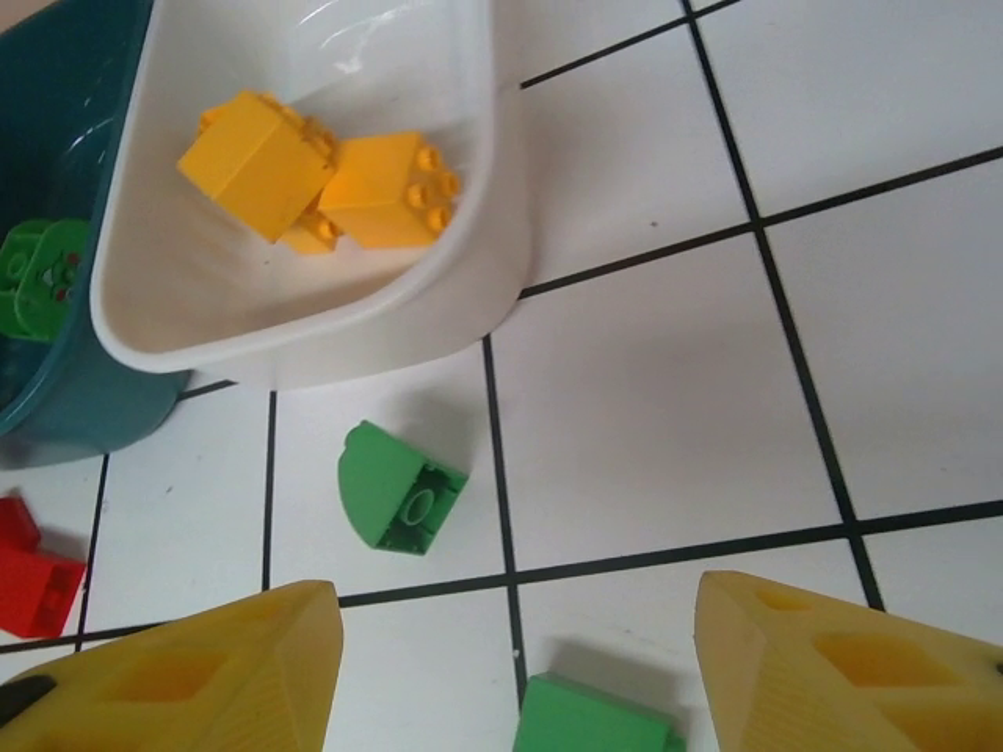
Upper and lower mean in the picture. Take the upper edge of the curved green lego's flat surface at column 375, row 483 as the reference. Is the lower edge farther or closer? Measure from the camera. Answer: closer
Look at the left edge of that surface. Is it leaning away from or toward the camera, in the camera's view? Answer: away
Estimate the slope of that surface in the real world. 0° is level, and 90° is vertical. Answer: 1°
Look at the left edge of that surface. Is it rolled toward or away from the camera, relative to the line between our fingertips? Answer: away
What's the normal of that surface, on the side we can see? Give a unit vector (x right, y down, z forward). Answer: (-0.37, -0.34, -0.87)
